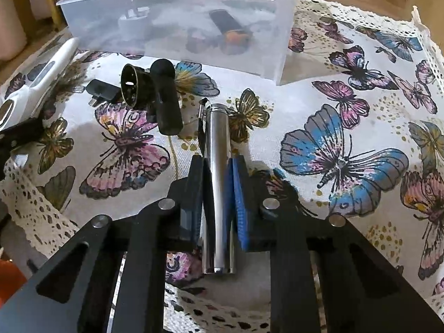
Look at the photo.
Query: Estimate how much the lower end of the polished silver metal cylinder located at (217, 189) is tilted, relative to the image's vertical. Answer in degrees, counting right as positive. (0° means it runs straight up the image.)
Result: 1
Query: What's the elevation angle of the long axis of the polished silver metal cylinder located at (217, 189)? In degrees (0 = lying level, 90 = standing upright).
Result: 0°
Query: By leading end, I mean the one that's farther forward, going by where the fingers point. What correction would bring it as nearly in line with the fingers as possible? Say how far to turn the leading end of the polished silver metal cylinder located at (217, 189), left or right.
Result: Turn it right by 1°
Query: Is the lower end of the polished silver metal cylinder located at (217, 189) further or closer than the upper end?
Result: Closer
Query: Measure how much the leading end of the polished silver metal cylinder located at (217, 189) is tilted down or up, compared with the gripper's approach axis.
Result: Up by 34°
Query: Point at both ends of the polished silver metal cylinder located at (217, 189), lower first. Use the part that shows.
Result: (219, 273) and (216, 103)
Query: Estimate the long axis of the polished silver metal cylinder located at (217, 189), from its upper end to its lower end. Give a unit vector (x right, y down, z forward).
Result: (0.03, 0.89, -0.45)
